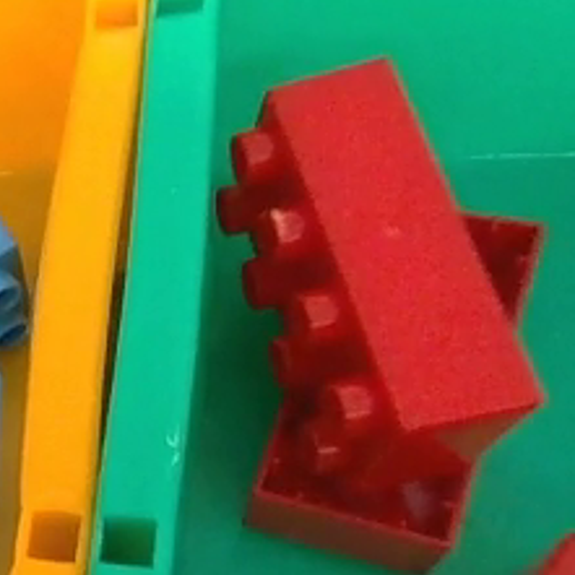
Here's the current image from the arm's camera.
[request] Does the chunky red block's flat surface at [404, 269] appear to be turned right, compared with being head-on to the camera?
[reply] yes
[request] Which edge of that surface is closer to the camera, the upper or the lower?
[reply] lower
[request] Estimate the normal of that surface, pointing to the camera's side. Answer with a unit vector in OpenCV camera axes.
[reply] (0.13, -0.47, -0.87)
